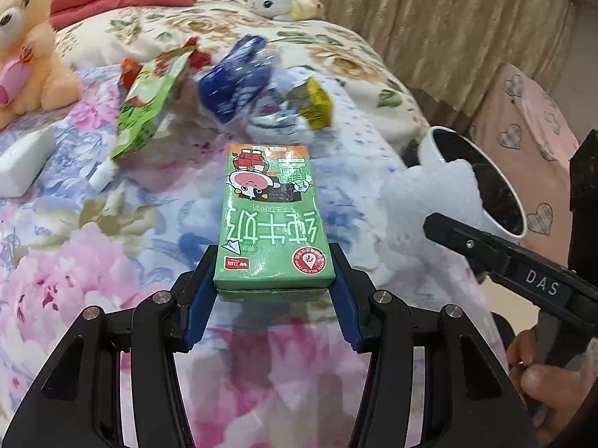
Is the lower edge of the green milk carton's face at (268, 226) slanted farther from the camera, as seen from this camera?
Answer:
No.
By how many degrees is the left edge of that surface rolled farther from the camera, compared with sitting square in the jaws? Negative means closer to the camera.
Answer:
-5
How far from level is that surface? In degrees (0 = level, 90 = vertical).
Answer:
5°.
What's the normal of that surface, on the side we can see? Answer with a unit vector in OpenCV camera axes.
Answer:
(0.18, -0.56, -0.81)
